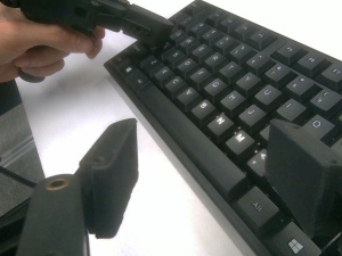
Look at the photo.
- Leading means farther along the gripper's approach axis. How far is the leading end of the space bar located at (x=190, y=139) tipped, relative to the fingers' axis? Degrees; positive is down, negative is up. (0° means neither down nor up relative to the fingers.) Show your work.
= Ends: upper (x=142, y=89); lower (x=241, y=192)
Axis, lower to upper (right, down, forward): (-0.53, -0.56, 0.64)
Fingers: (0.03, -0.34, 0.94)
Result: -22
